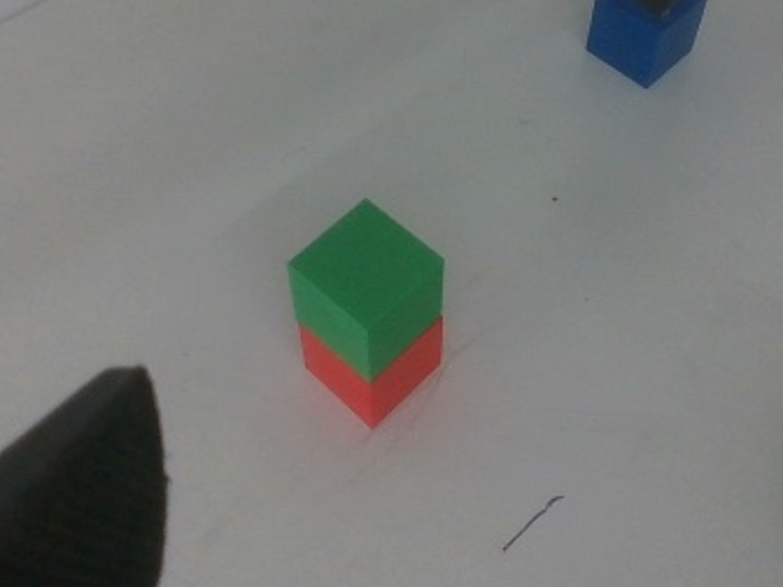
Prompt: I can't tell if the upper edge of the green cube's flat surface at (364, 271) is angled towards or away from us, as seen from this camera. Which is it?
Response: Away.

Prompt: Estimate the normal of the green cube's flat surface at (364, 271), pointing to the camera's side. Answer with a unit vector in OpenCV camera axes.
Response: (0.02, -0.40, -0.92)

